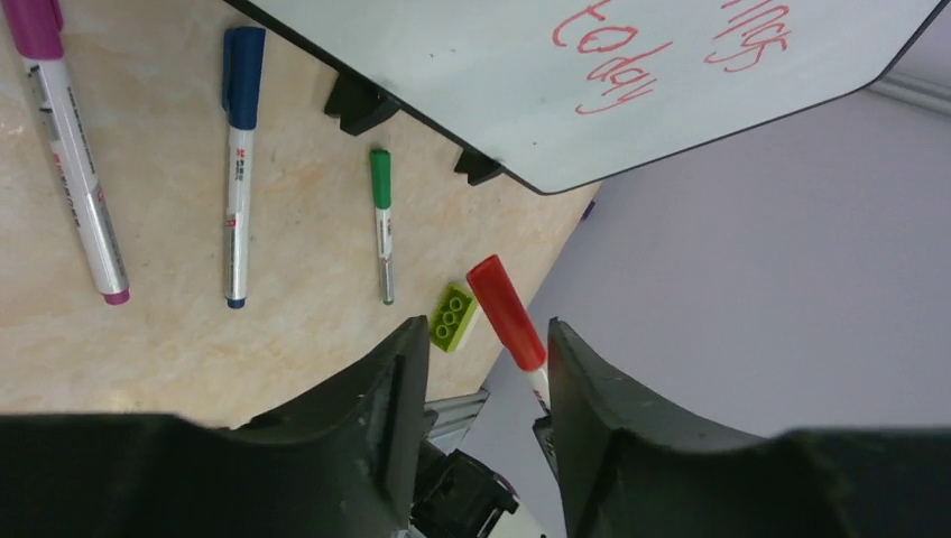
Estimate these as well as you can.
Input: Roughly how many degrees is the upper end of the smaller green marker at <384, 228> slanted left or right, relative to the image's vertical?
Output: 3 deg left
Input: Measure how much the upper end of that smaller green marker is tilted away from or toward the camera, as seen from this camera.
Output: 43 deg toward the camera
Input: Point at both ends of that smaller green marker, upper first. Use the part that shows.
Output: <379, 149> and <388, 304>
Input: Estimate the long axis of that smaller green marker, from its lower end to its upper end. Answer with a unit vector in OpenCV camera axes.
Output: (0.09, -0.69, -0.72)
